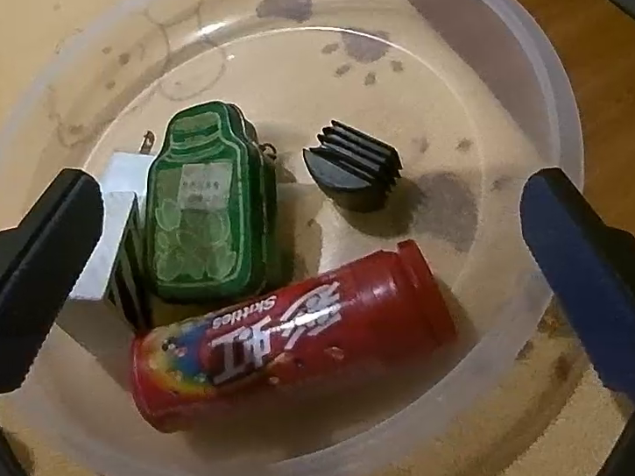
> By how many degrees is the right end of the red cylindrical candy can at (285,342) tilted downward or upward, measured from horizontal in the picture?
Up by 17 degrees
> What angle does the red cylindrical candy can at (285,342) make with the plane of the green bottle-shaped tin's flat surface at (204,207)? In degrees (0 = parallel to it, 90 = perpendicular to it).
13 degrees
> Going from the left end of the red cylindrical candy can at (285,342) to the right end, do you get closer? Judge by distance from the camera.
Yes
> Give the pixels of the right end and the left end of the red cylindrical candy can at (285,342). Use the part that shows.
(438,286) and (127,380)
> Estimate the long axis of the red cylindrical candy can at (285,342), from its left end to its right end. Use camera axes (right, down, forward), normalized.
x=0.93, y=-0.35, z=-0.09
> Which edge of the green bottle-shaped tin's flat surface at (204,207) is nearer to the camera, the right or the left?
Right
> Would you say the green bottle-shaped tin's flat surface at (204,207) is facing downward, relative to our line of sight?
No
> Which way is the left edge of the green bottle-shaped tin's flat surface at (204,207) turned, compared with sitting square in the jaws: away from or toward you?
Away
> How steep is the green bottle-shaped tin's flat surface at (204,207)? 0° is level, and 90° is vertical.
16 degrees
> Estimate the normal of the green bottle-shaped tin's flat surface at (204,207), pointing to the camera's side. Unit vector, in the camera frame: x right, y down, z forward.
x=-0.41, y=-0.19, z=-0.89
